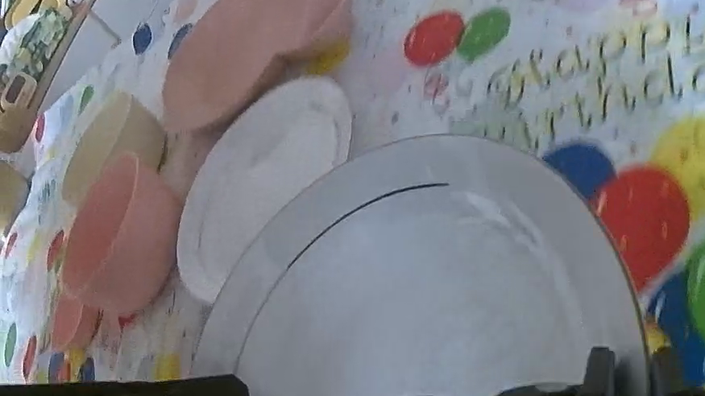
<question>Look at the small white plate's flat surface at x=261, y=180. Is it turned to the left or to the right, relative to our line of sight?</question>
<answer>Left</answer>
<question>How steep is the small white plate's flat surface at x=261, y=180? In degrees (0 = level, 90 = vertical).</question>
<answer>3 degrees</answer>
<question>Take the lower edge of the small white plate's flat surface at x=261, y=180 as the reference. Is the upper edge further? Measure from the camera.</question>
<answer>Yes</answer>
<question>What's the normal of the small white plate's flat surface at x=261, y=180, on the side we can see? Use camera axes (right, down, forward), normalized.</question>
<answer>(-0.63, -0.44, -0.64)</answer>
